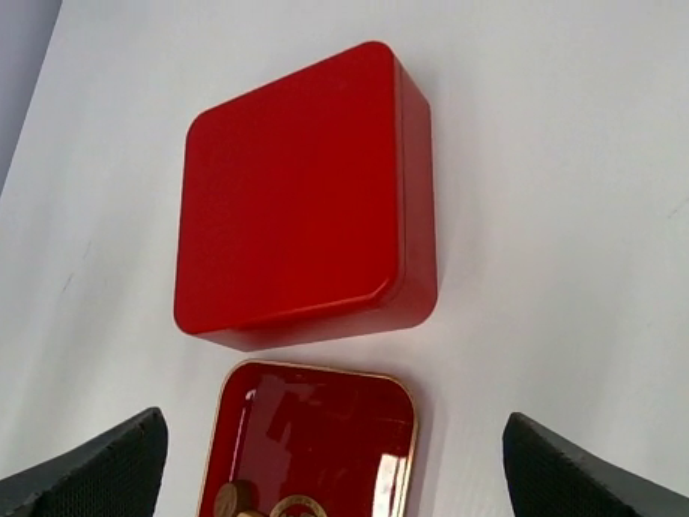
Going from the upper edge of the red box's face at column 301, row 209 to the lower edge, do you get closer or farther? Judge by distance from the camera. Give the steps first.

Normal (right, down, forward): (-0.51, -0.34, -0.79)
Result: closer

